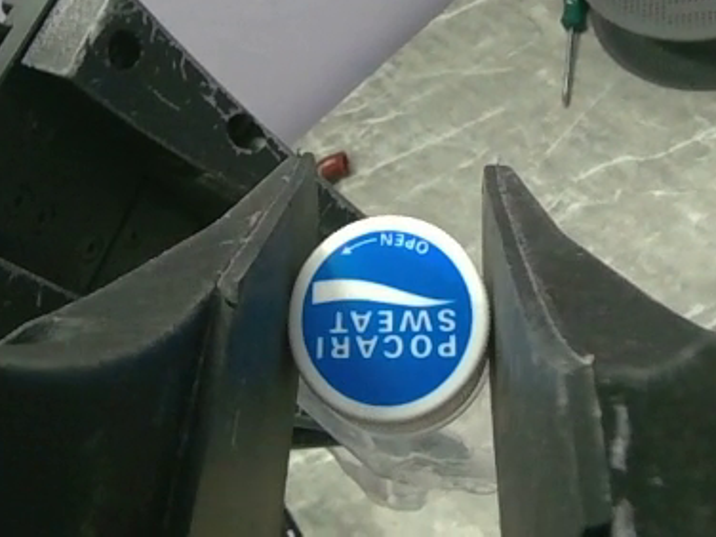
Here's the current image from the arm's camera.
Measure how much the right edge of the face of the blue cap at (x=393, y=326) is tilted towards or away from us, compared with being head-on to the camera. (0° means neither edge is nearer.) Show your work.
Normal (right, down, forward): [-0.14, -0.15, -0.98]
Result: 6° towards
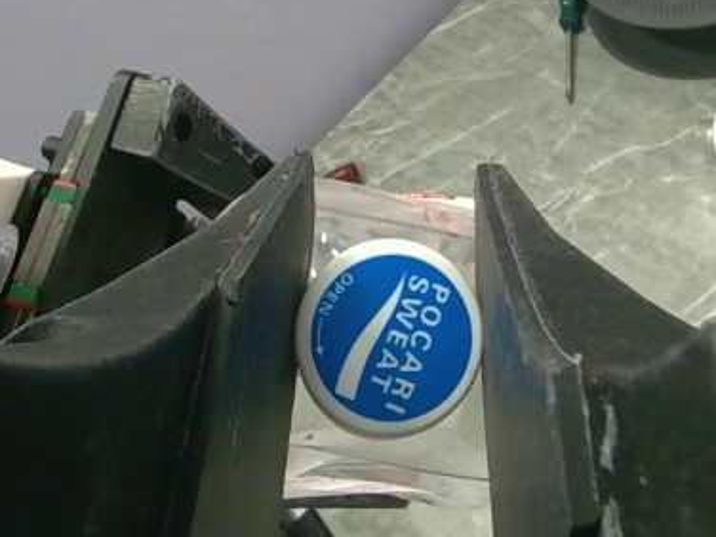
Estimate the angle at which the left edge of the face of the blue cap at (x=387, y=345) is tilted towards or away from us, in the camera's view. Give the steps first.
Normal (right, down, forward): [-0.04, -0.07, -1.00]
Result: 0°
